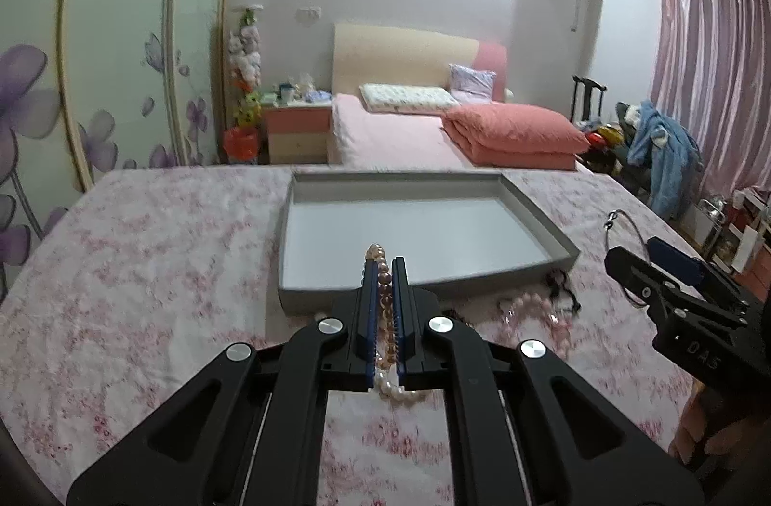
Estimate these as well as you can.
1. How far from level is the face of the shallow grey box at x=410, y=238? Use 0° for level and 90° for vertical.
0 degrees
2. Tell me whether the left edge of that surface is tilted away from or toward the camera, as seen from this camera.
Toward
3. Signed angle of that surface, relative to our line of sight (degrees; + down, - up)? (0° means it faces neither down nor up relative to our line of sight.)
-51
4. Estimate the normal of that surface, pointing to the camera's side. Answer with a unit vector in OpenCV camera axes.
x=0.10, y=-0.74, z=-0.67
